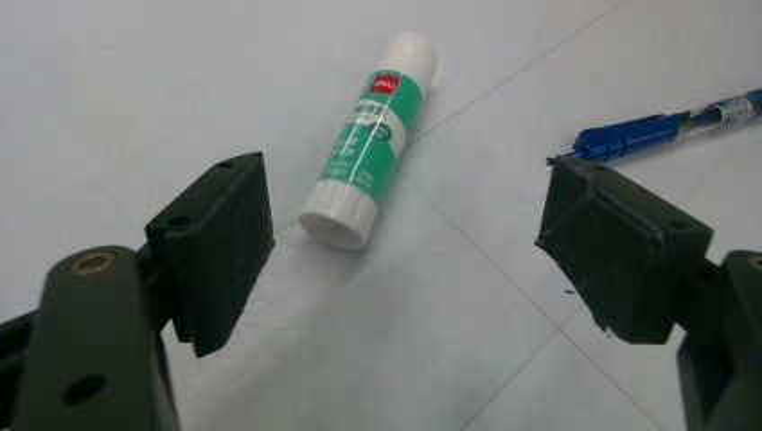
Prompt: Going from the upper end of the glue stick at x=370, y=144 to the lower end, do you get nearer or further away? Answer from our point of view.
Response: nearer

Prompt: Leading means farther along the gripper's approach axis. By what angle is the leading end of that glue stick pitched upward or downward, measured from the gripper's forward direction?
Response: 45° upward

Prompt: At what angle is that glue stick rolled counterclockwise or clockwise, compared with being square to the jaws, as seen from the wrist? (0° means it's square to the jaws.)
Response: 27° clockwise

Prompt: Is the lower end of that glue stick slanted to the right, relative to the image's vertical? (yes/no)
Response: no

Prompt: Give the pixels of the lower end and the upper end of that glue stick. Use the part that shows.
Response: x=324, y=242 and x=421, y=37

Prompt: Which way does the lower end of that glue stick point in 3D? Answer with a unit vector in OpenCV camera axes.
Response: x=-0.34, y=0.83, z=-0.43

